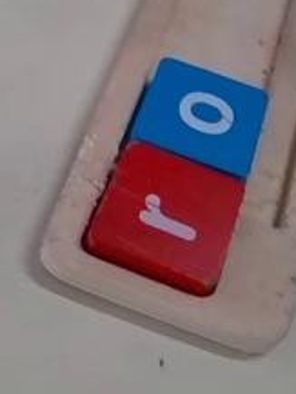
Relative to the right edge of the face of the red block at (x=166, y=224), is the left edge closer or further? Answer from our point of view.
closer
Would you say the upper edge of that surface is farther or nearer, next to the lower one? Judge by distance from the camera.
farther
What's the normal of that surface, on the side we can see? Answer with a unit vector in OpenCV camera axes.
(0.24, -0.51, -0.83)
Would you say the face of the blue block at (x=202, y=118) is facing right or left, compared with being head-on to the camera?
right
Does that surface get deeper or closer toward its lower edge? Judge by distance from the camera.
closer
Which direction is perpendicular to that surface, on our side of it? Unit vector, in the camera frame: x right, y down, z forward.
(0.22, -0.55, -0.81)
